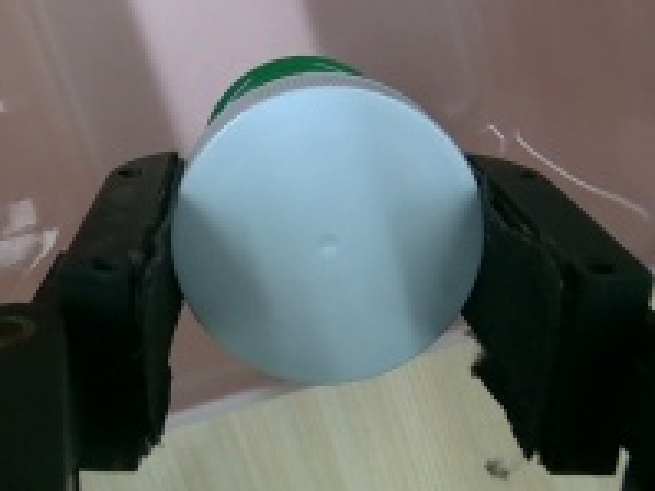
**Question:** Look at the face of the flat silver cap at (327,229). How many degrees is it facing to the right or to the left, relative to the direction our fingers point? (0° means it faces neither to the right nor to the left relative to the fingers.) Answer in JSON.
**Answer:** {"direction": "none", "degrees": 0}

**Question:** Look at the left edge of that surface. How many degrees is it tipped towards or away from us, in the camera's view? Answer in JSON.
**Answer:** {"direction": "towards", "degrees": 6}

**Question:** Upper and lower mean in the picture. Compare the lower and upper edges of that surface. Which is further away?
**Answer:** lower

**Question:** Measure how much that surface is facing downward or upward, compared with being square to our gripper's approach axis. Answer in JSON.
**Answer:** {"direction": "up", "degrees": 6}

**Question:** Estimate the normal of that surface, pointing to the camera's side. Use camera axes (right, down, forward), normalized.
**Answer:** (0.10, 0.32, -0.94)

